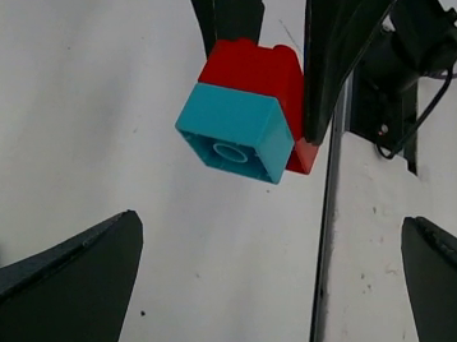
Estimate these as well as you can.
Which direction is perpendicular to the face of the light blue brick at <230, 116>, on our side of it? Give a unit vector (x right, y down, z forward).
(-0.28, -0.43, -0.86)
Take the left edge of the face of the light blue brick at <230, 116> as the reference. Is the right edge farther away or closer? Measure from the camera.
closer
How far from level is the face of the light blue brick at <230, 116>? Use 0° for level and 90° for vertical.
39°
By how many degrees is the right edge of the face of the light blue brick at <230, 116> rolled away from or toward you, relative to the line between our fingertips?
toward me by 10°
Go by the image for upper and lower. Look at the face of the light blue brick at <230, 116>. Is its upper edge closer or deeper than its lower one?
deeper
